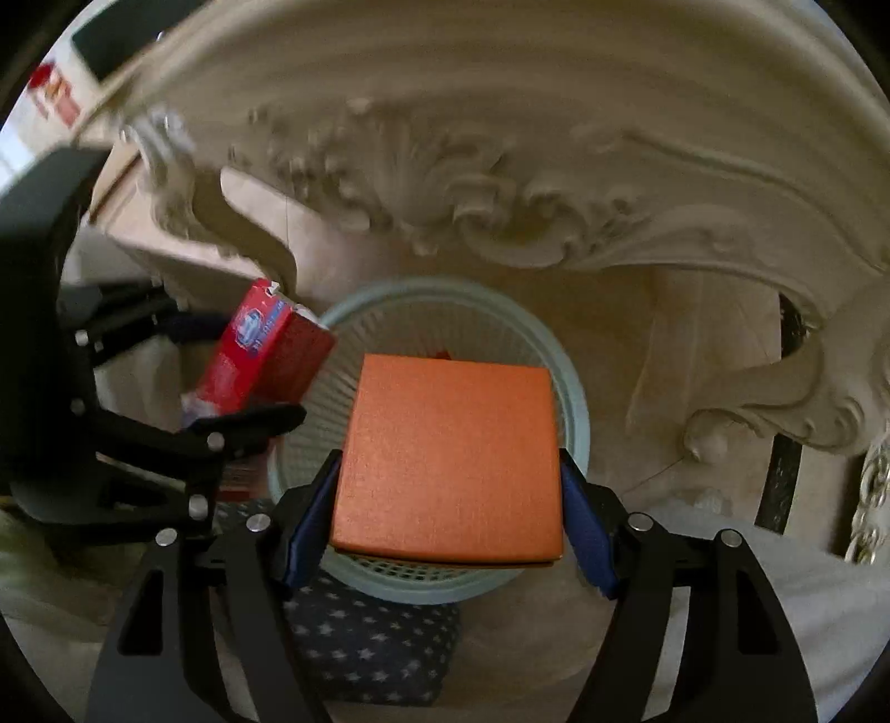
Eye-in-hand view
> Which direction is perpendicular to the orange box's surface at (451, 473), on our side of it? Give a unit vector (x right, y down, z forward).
x=0.03, y=-0.57, z=-0.82
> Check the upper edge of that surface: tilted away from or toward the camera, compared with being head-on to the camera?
Away.
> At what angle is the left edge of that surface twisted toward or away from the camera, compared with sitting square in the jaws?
2 degrees toward.
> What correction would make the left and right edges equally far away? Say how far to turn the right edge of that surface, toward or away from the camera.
Turn it 3 degrees toward the camera.
